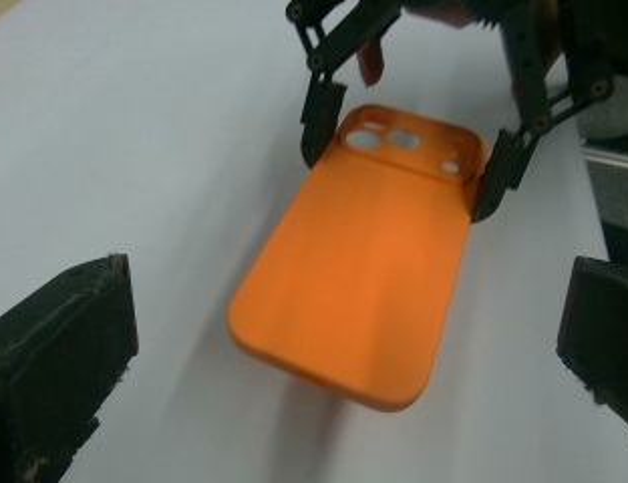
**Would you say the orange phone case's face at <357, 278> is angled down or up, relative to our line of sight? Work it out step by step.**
Normal (right, down, forward): [0.05, -0.60, -0.80]
Result: up

